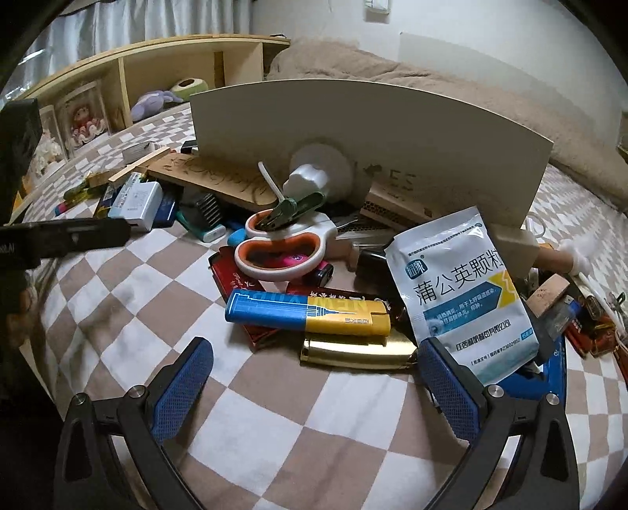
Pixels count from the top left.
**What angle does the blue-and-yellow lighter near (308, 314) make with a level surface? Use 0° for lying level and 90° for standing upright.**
1°.

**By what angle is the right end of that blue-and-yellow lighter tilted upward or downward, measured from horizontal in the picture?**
5° down.

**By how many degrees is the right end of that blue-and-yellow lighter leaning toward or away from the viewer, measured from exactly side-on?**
1° toward.

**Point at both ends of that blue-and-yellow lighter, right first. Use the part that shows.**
(391, 320) and (226, 305)

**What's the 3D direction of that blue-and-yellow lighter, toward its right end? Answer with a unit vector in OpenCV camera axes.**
x=1.00, y=0.09, z=-0.01

